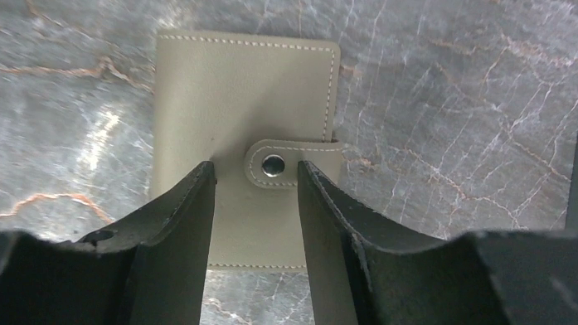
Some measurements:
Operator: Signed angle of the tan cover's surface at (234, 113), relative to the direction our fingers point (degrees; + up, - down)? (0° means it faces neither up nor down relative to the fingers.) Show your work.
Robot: Normal (right, down, forward): x=0.12, y=0.25, z=-0.96
Fingers: x=-0.05, y=-0.83, z=0.55
Result: 42
